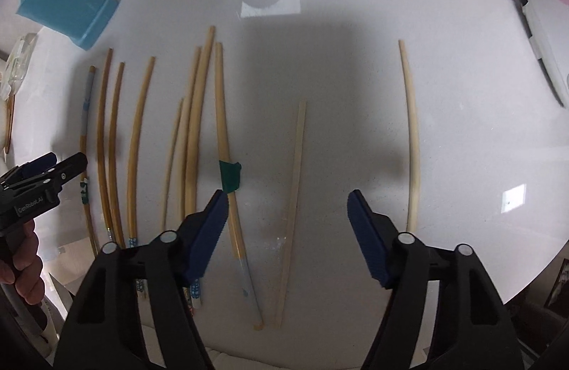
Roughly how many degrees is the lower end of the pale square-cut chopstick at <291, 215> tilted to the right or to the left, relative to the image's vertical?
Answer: 6 degrees to the left
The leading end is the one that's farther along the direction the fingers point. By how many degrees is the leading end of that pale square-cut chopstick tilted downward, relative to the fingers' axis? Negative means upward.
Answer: -72
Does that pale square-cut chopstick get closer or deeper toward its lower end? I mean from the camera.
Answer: deeper
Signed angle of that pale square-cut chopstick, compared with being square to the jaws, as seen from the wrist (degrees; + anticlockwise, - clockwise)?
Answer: -6
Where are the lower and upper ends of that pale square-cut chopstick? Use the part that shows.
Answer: <278, 327> and <303, 101>
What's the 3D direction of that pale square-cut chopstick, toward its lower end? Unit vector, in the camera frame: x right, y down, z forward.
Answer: x=-0.10, y=0.98, z=0.15
